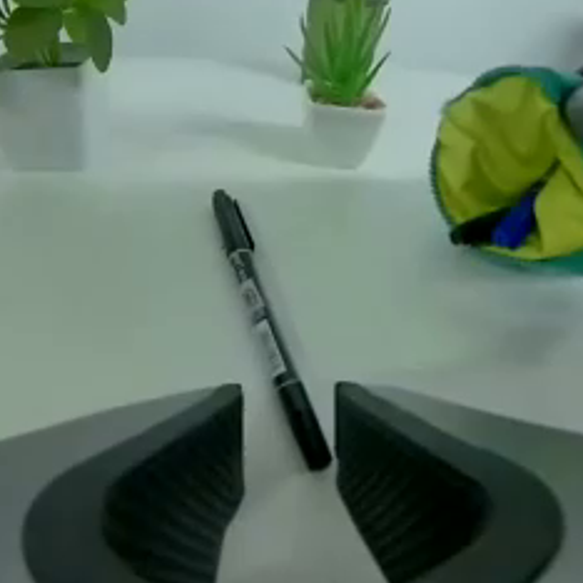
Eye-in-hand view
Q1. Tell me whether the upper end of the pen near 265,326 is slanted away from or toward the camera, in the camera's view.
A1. Away from the camera.

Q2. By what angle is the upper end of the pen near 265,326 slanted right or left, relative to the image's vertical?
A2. 20° left.

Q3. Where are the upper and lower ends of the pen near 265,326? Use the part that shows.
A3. 218,190 and 320,469

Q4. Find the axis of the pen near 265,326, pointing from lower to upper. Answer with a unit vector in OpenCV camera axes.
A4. [-0.34, -0.76, 0.56]

